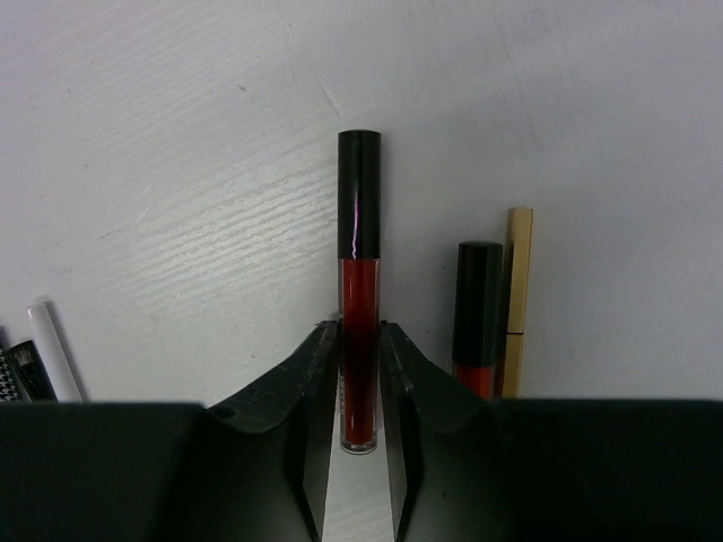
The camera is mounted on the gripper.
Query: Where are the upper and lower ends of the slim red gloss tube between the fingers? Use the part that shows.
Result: [359, 130] and [359, 454]
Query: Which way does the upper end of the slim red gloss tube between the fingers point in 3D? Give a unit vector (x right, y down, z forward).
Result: [0.00, -0.99, -0.15]
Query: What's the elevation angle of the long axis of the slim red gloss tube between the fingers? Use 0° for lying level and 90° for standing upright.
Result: 1 deg
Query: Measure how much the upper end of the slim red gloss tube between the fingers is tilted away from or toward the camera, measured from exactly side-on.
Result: toward by 13 deg
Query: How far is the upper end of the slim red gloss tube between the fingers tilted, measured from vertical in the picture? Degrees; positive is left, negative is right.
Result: 0
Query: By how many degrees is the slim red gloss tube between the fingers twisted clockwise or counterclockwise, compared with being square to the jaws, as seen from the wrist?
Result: clockwise by 1 deg
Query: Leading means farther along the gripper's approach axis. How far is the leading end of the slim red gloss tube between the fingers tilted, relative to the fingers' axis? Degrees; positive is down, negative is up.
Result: -49
